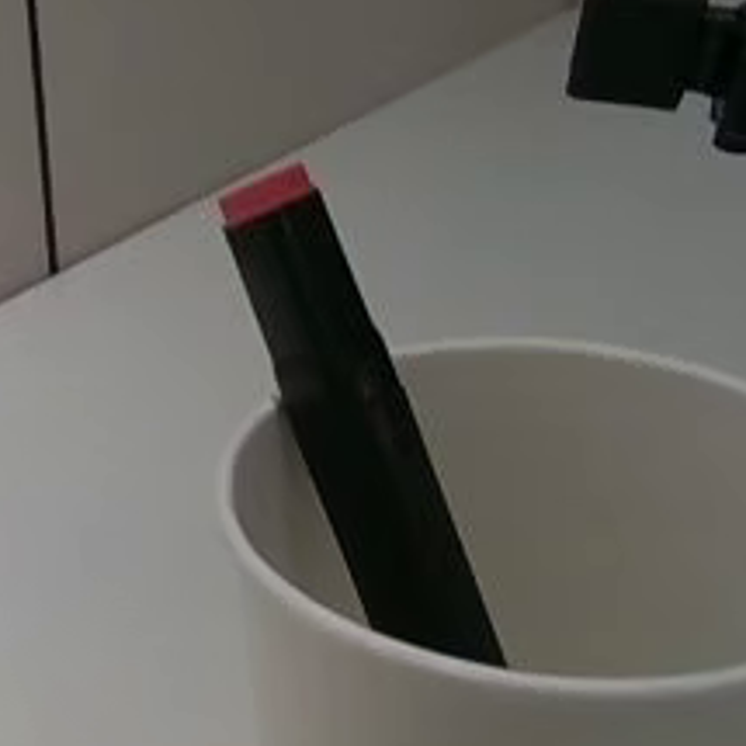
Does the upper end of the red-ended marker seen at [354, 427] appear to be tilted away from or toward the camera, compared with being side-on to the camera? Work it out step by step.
Ends: upper [256, 181]; lower [454, 679]
Axis, lower to upper (right, down, forward): (-0.36, -0.92, -0.16)
Result: toward

